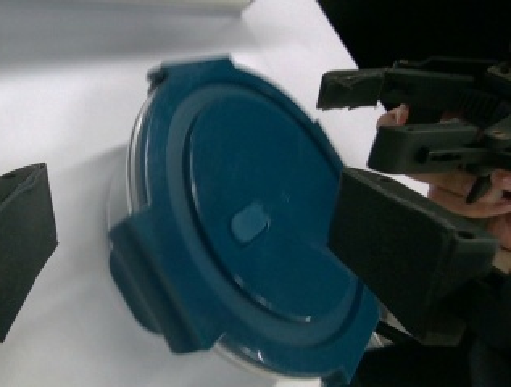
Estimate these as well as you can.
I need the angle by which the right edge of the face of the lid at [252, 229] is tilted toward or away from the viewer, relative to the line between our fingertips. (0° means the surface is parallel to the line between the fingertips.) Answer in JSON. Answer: {"direction": "away", "degrees": 33}
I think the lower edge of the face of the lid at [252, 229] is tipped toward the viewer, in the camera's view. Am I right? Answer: yep
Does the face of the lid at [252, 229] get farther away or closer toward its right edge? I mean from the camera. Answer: farther away
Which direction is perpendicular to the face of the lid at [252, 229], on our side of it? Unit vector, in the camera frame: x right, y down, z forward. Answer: x=0.71, y=-0.36, z=-0.61
